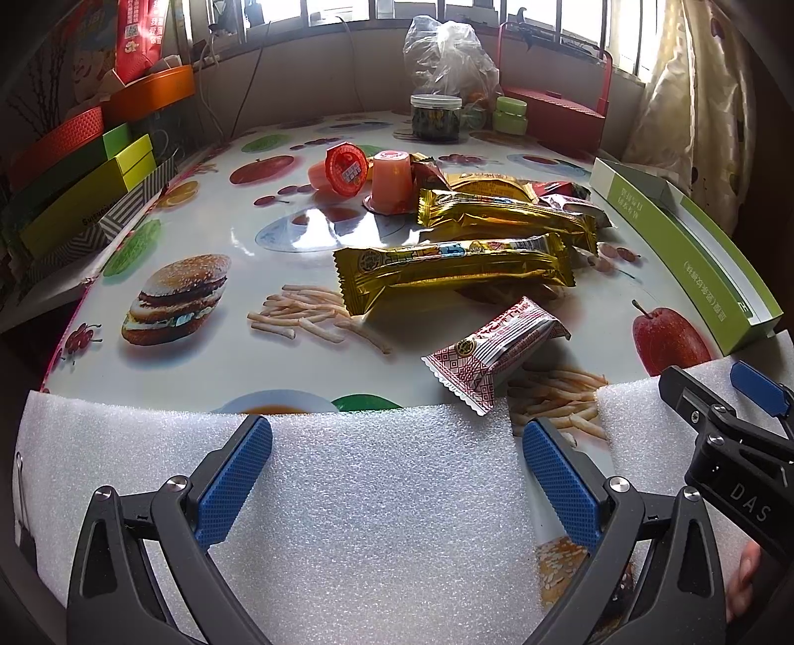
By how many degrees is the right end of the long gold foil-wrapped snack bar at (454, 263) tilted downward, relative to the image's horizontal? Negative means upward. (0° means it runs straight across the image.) -6
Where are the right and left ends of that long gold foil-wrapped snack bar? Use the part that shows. (572, 254) and (337, 279)
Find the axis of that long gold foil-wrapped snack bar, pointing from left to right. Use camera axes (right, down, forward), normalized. [0.99, -0.15, 0.07]
